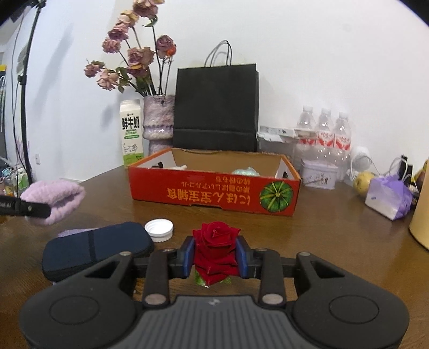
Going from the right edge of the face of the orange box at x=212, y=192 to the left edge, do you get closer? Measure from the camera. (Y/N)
N

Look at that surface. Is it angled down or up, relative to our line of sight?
Down

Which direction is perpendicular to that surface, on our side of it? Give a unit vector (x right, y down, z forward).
[-0.19, 0.31, -0.93]

